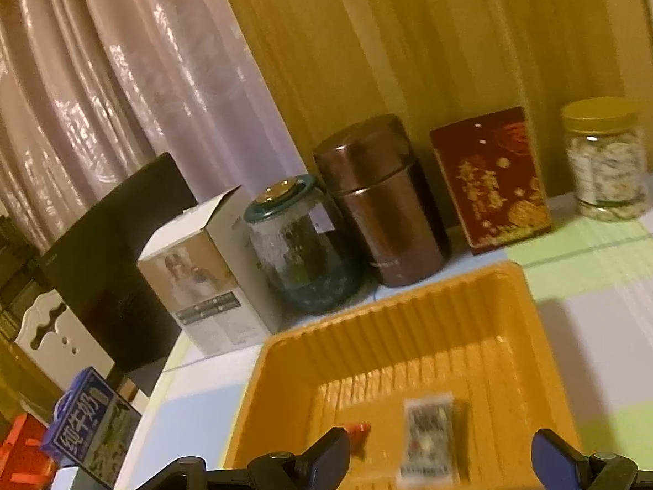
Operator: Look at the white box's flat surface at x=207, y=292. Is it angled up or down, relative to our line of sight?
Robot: Down
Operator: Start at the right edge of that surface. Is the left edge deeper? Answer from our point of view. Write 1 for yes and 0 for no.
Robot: 1
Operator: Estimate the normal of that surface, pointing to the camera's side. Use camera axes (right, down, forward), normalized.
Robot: (-0.18, 0.50, -0.85)
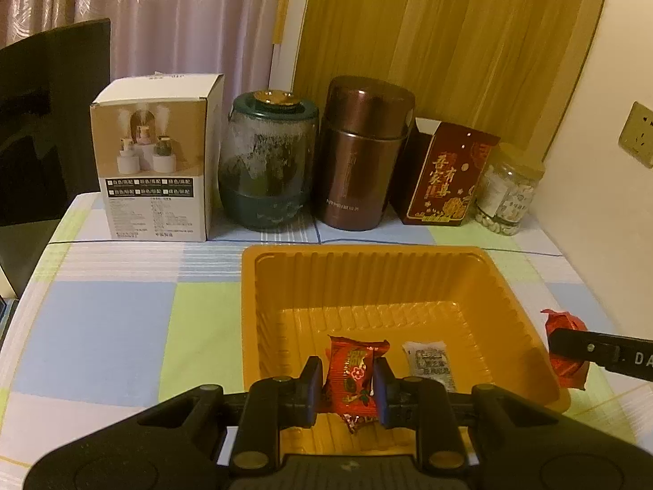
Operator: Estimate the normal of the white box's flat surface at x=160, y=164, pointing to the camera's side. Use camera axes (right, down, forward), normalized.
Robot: (0.14, 0.64, -0.76)
